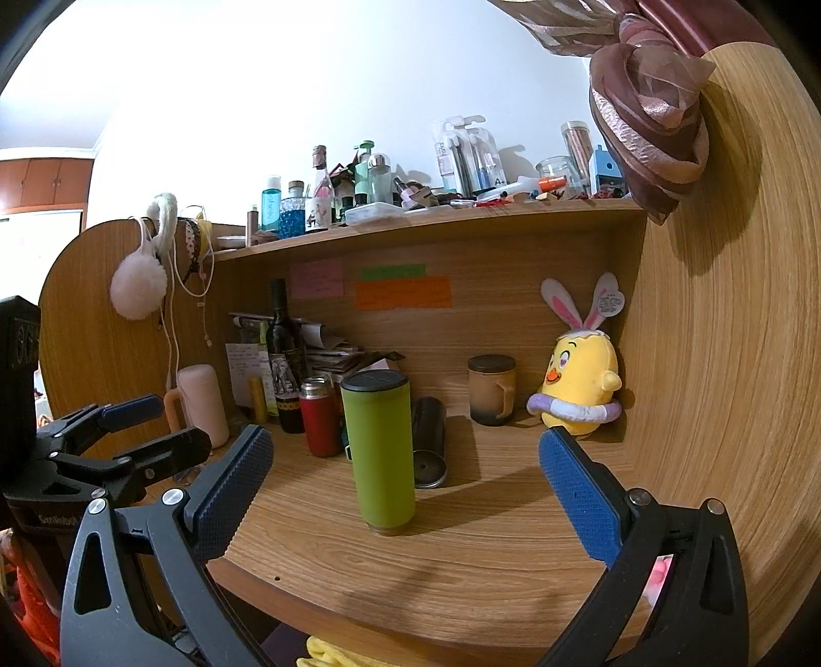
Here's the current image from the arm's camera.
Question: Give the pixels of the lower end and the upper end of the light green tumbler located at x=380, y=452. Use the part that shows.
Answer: x=389, y=534 and x=372, y=369

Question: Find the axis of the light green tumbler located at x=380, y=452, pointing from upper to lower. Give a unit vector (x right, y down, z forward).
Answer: x=0.05, y=0.98, z=0.17

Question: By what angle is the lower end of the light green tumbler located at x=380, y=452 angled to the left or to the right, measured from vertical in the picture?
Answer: 6 degrees to the right

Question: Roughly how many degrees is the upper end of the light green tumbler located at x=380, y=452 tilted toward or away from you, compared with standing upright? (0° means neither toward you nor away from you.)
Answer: 1 degree toward me

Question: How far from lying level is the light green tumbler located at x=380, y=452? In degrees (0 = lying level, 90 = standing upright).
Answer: 89 degrees

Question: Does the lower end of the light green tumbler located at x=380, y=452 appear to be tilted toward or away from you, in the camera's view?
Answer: Away from me

